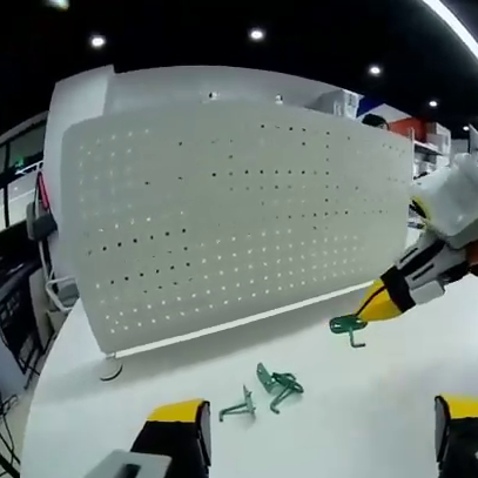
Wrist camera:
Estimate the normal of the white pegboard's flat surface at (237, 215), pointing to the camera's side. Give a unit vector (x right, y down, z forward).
x=0.30, y=0.17, z=-0.94
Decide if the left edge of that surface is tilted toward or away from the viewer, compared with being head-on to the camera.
Toward the viewer.
